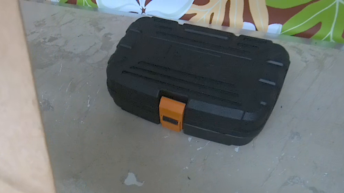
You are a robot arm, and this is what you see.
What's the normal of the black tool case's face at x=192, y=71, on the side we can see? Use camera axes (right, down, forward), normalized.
x=0.00, y=-0.68, z=-0.73
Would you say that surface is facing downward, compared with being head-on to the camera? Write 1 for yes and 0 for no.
0
